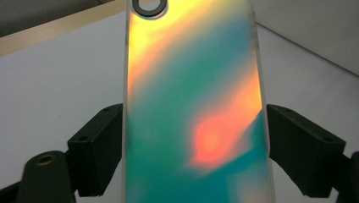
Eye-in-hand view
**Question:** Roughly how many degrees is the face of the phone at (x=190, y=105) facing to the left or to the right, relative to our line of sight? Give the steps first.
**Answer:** Normal (right, down, forward): (0.04, -0.18, -0.98)
Result: Right by 6°.

